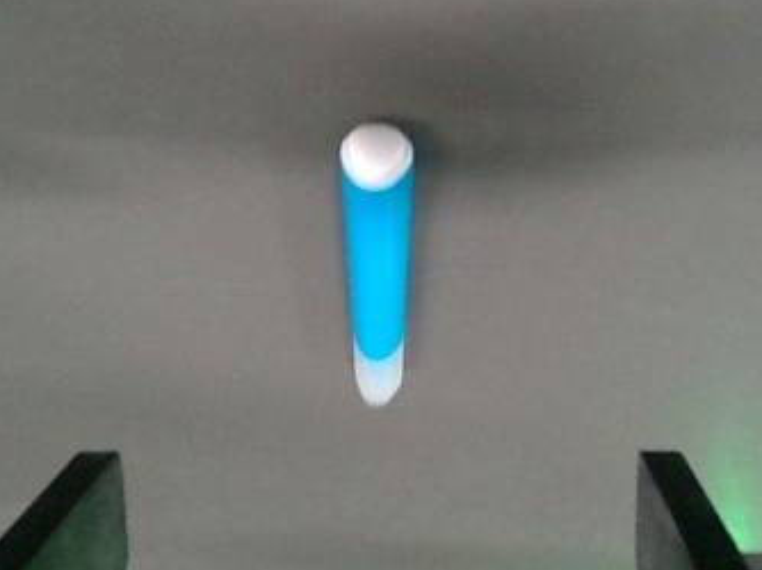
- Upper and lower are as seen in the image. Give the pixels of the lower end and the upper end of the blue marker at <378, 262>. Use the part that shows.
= <379, 404> and <376, 124>
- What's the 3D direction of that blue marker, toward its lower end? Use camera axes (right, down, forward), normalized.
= [0.00, 0.48, 0.88]
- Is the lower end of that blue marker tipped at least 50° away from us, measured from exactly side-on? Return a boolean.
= true
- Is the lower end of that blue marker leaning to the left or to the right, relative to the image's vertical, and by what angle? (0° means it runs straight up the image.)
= right by 1°
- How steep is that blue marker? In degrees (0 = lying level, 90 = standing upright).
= 0°
